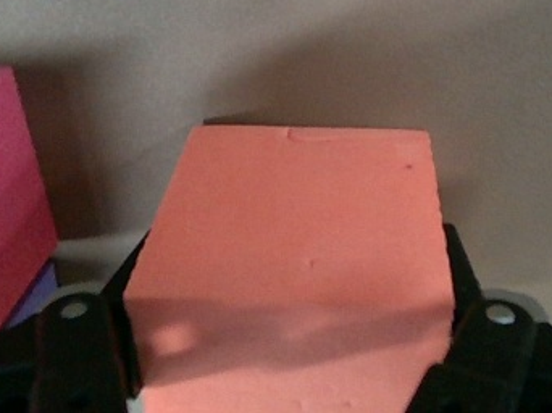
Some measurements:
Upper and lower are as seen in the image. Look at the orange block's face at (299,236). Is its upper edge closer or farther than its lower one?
farther

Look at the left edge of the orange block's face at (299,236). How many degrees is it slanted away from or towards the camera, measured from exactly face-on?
0°

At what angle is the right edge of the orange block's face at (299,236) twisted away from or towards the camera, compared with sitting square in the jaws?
3° away

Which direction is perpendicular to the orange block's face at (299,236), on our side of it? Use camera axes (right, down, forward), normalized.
[-0.02, -0.77, -0.64]

